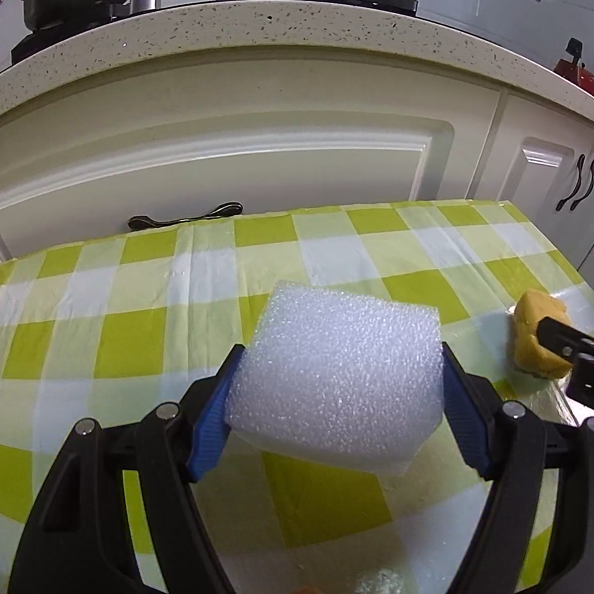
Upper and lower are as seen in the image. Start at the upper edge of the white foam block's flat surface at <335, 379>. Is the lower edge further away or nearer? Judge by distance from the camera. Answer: Nearer.
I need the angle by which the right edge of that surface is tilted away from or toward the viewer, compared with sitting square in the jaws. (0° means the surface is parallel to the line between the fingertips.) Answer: 2 degrees away.
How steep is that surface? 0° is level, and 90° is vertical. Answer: 6 degrees.
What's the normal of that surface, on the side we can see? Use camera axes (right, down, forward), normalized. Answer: x=-0.07, y=-0.60, z=-0.80
